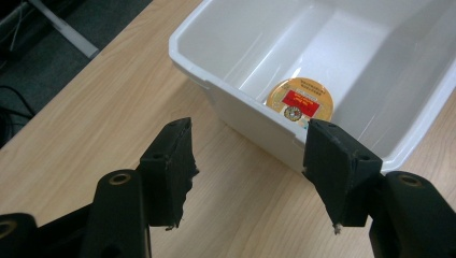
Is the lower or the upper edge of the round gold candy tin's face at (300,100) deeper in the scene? Upper
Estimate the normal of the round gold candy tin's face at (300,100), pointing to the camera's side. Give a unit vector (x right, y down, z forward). [-0.20, -0.35, -0.92]
